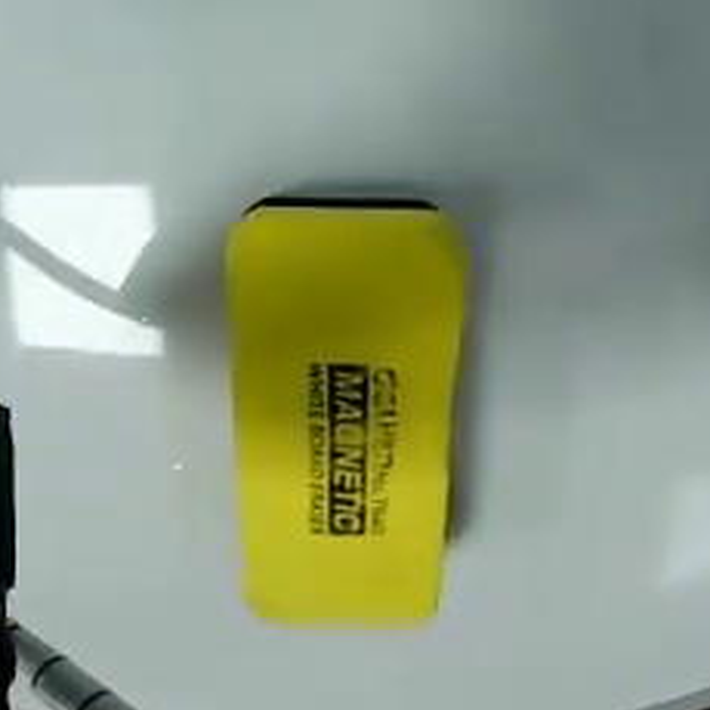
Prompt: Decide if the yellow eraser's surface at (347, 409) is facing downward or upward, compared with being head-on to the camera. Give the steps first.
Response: Normal (right, down, forward): x=0.03, y=0.34, z=-0.94
Result: Down

